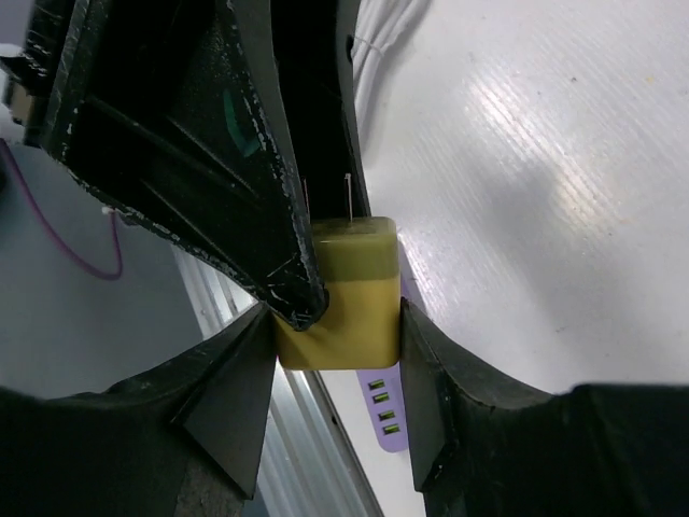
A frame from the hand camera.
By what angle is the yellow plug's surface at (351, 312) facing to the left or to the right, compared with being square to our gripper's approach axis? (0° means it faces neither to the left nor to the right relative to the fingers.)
To the right by 1°.
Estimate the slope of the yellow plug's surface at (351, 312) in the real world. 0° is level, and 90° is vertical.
35°.
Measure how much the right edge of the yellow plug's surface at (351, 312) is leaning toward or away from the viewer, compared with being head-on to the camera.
0°.
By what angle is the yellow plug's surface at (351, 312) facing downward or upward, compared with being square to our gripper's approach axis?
Upward by 35°.
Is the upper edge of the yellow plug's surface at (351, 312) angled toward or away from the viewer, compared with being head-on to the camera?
Toward the viewer.
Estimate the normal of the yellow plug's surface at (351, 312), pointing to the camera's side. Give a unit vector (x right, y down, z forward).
[-0.01, 0.26, -0.97]
